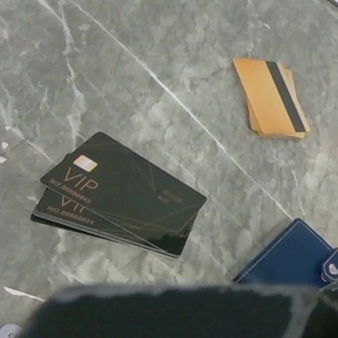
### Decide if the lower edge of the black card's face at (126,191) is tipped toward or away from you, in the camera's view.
toward me

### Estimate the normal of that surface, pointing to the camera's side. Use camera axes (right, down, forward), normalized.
(0.32, -0.48, -0.81)

